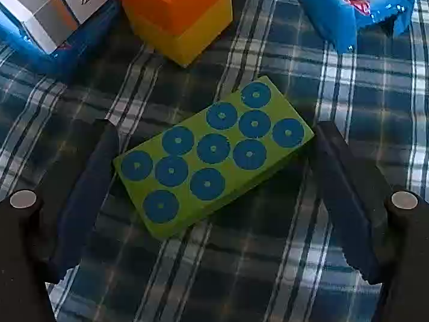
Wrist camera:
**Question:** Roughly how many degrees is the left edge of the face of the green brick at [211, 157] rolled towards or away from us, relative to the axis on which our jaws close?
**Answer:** 3° away.

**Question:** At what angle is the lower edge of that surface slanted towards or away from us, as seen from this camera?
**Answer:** 19° towards.

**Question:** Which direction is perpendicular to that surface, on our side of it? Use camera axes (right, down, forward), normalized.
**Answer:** x=-0.05, y=-0.31, z=-0.95

